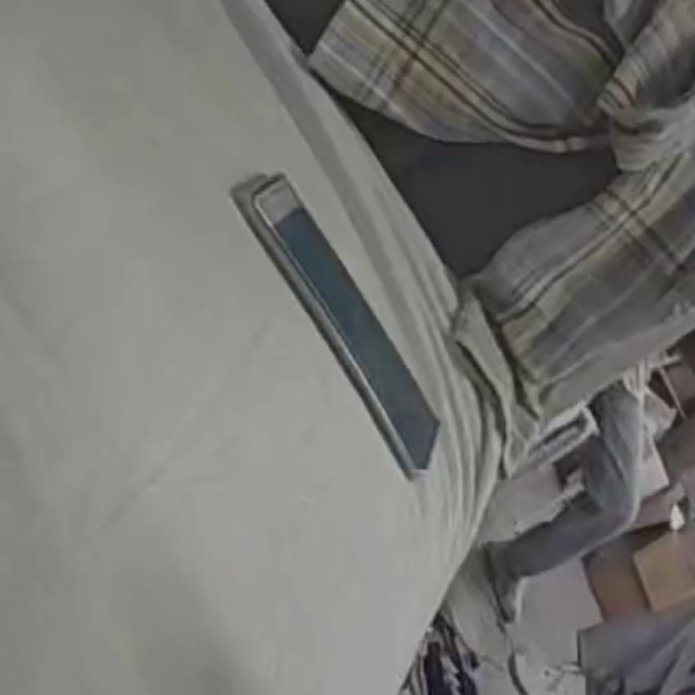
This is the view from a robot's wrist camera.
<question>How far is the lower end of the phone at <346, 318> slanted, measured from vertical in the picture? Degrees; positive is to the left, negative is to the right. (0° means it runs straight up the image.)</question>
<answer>-32</answer>
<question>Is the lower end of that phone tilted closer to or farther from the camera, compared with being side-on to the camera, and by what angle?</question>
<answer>Farther from the camera by 7 degrees.</answer>
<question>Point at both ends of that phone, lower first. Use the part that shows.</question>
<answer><432, 468> and <251, 176></answer>
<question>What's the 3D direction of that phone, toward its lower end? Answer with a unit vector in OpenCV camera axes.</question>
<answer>(0.53, 0.83, 0.15)</answer>
